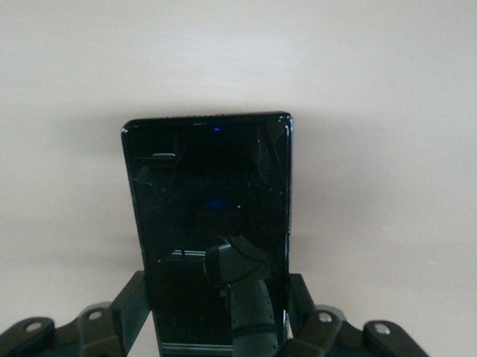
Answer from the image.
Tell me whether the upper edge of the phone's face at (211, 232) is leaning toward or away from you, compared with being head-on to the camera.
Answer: toward
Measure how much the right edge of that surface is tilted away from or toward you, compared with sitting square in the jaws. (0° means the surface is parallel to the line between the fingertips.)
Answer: 0 deg
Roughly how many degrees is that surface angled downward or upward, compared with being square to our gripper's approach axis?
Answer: down by 11 deg
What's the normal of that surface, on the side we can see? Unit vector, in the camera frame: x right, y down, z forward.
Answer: (0.00, 0.29, -0.96)
